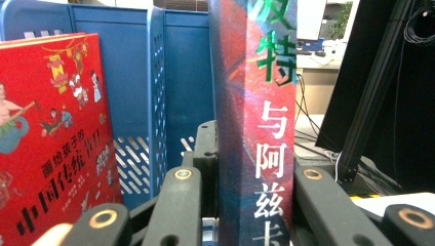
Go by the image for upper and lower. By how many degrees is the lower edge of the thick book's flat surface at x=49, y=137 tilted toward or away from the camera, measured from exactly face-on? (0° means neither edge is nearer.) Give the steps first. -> Normal (right, down, forward): x=0.99, y=0.03, z=0.11
Result: 4 degrees away
